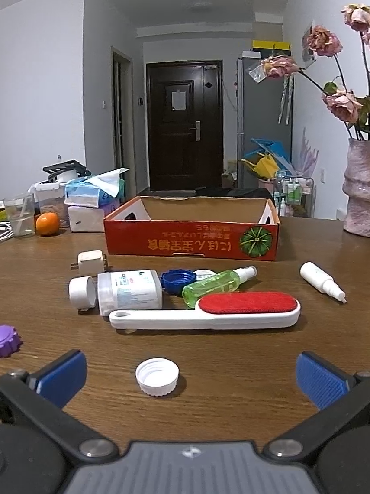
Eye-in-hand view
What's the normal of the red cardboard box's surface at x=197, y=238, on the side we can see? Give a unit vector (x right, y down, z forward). [-0.16, 0.39, -0.90]
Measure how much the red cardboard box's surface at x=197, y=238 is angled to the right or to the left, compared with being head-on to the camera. Left by 8°
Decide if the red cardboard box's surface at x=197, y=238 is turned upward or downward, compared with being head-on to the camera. Down
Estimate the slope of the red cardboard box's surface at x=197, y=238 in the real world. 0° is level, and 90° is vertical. 88°
